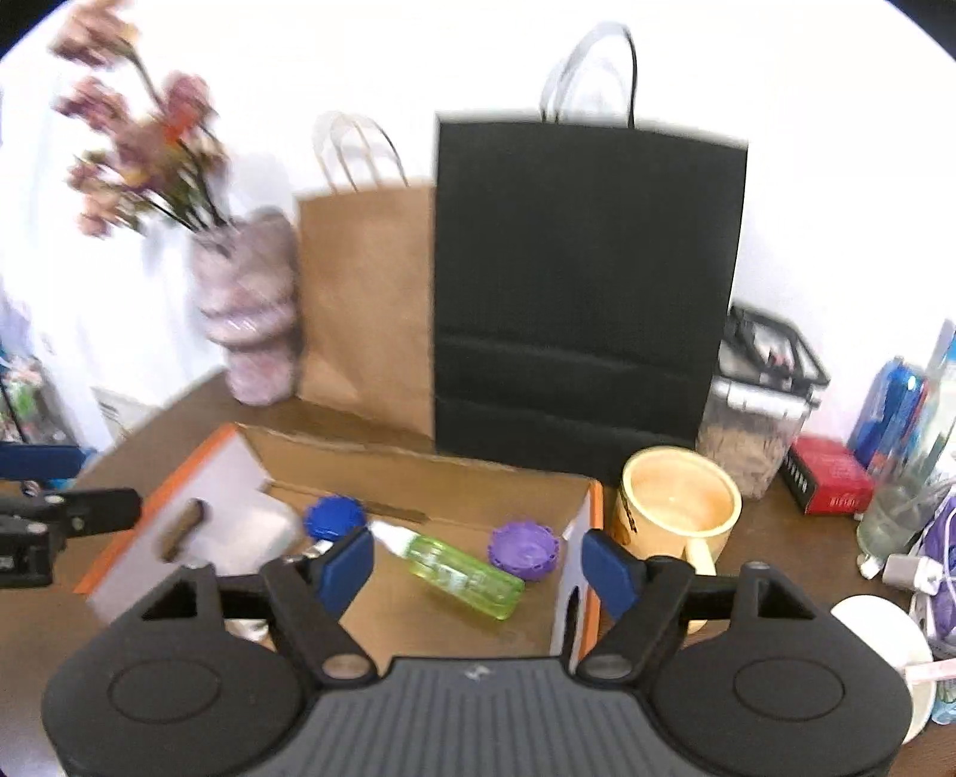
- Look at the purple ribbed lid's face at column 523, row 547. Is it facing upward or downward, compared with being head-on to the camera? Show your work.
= Normal (right, down, forward): x=0.03, y=-0.83, z=-0.56
Result: upward
